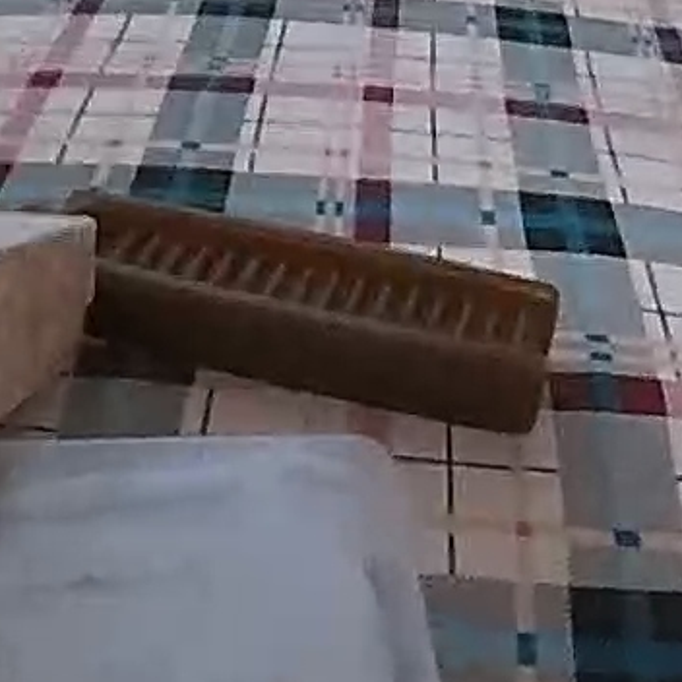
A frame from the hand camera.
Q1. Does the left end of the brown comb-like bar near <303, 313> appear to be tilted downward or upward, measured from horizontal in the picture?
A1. Up.

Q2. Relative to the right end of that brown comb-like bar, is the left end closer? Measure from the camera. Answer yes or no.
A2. No.

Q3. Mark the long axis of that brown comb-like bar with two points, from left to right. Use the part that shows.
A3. <54, 261> and <550, 374>

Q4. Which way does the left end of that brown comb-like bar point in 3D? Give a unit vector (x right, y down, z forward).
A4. x=-0.96, y=-0.22, z=0.19

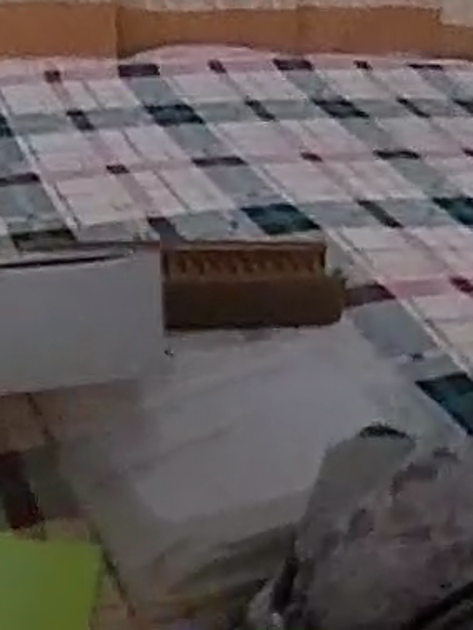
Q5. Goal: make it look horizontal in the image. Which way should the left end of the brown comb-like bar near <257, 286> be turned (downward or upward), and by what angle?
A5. Turn it 1° down.

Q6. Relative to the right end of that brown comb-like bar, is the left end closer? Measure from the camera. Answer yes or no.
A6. Yes.

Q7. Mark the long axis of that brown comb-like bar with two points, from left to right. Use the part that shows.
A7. <161, 285> and <353, 289>

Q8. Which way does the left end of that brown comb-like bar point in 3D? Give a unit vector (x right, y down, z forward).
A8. x=-0.95, y=0.00, z=-0.31

